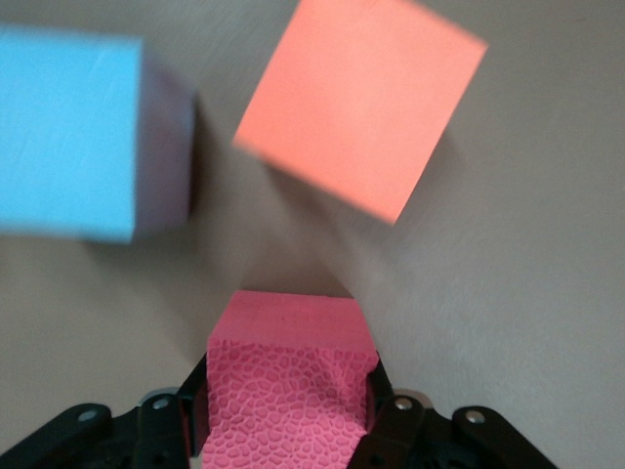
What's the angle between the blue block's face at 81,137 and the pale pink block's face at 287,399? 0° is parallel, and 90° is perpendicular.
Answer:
4°
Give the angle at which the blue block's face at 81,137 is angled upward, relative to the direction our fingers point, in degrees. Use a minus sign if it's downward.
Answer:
-3
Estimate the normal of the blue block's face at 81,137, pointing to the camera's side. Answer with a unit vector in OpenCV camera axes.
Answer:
(0.02, 0.13, -0.99)
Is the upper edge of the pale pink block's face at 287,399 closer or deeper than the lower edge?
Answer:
closer
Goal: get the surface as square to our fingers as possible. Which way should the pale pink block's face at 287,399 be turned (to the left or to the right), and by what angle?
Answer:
turn it left by 3°
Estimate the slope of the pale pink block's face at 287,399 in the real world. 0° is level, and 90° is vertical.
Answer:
4°
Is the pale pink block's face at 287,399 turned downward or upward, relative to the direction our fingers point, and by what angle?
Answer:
0°
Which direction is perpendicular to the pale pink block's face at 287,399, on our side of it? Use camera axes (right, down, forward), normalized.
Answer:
(0.04, 0.07, -1.00)
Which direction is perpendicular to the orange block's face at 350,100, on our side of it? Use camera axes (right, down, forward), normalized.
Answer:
(0.01, 0.13, -0.99)
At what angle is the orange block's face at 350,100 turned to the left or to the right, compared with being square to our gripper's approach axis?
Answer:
right by 1°
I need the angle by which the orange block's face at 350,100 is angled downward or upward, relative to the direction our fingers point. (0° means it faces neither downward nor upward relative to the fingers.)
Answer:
down by 3°
